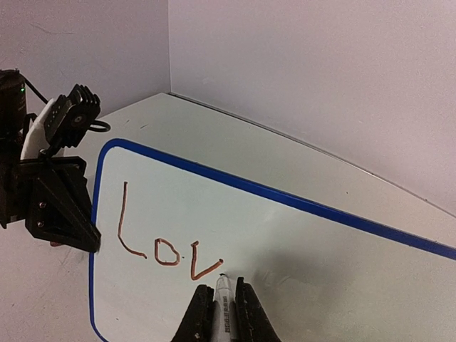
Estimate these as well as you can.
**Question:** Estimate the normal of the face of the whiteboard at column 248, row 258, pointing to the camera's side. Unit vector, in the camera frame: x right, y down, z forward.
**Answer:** [-0.35, 0.04, -0.94]

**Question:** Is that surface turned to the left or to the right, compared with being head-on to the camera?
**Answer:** Left

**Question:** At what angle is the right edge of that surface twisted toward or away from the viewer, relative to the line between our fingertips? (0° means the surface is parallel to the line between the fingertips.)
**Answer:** Toward by 22°

